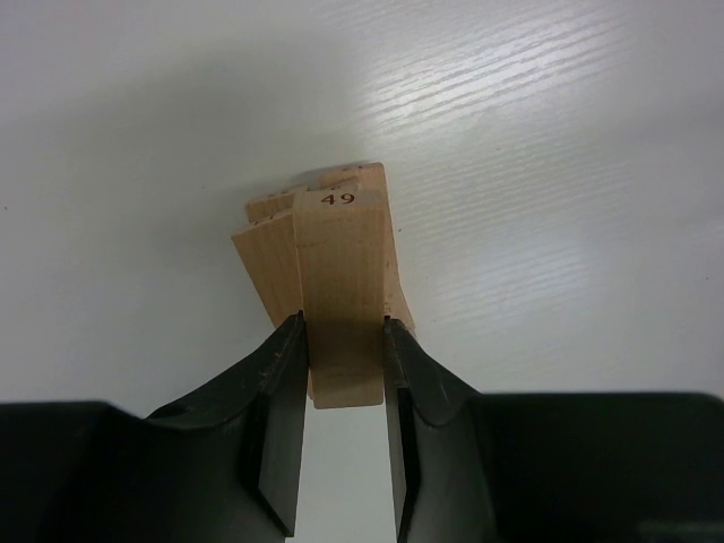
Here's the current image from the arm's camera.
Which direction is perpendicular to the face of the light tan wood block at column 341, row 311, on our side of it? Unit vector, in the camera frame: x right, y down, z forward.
(0.06, 0.47, -0.88)
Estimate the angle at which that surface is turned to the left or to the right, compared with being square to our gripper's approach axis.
4 degrees right
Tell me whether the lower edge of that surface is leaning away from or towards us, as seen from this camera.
away
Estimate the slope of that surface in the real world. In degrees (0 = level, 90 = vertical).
8 degrees
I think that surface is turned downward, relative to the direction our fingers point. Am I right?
no
